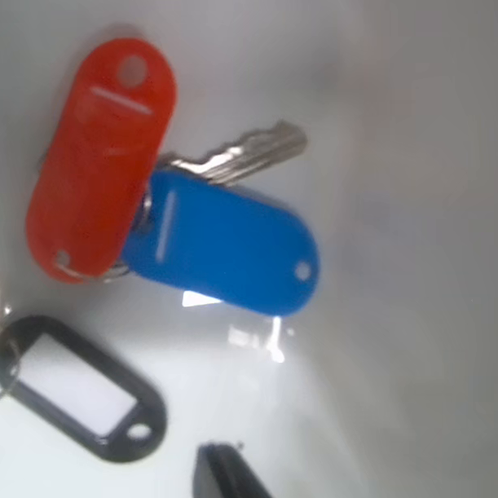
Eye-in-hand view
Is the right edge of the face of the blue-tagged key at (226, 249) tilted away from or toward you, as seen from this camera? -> away from me
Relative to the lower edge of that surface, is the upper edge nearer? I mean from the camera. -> yes
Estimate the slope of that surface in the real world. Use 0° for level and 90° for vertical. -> 10 deg
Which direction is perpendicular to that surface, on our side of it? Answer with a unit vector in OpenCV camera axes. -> (0.41, 0.28, -0.87)
